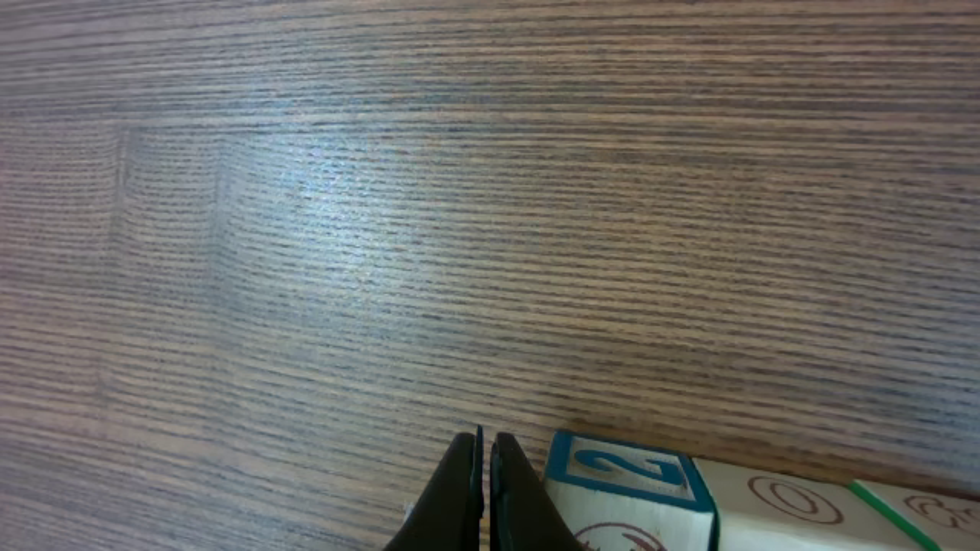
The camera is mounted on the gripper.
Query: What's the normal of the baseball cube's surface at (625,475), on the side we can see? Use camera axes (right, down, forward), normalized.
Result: [0.12, -0.99, -0.02]
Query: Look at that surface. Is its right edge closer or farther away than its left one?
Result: farther away
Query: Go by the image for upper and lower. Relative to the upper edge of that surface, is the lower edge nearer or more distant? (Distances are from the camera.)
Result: nearer
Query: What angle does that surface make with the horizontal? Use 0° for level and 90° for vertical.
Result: 90 degrees
